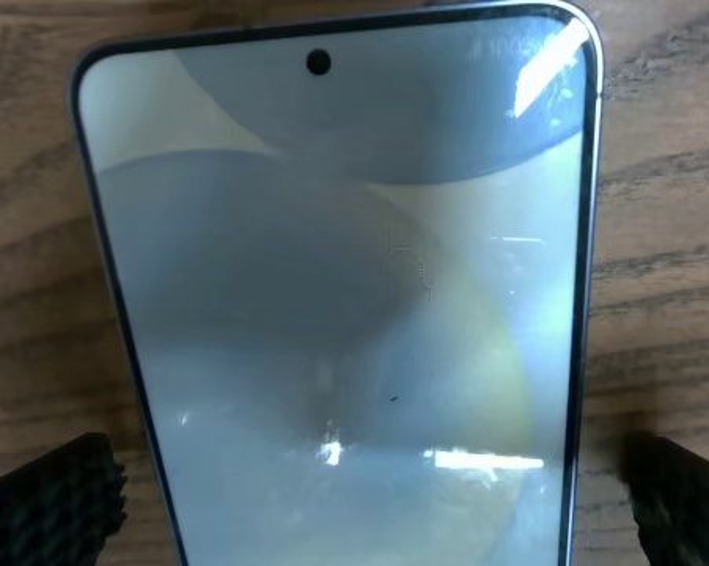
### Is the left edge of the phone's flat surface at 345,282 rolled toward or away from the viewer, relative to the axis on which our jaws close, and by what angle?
away by 3°

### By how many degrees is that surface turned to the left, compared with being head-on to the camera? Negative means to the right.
6

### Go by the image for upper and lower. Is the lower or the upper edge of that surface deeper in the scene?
lower

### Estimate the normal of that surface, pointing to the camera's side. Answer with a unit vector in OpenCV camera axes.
[-0.08, 0.32, -0.94]

